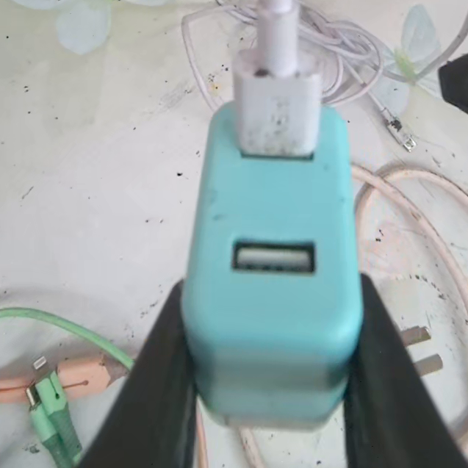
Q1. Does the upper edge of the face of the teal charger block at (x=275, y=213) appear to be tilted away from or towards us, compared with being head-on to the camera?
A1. away

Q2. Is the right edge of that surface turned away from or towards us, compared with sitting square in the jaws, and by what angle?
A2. 0 deg

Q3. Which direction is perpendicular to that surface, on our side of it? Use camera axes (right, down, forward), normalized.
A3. (-0.05, -0.35, -0.94)

